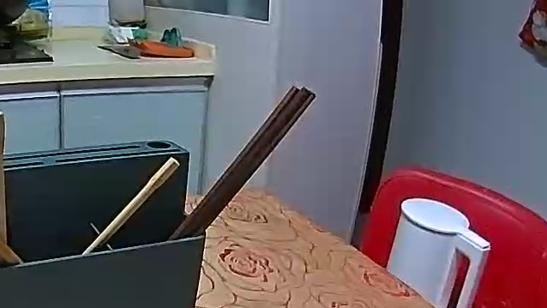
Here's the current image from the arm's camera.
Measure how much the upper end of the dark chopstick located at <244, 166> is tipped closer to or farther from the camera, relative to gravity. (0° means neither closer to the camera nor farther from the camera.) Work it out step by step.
Ends: upper <307, 88>; lower <178, 243>
Axis, lower to upper (right, down, forward): (0.65, -0.76, 0.02)
Up: (0.14, -0.95, -0.28)
Result: 16° farther
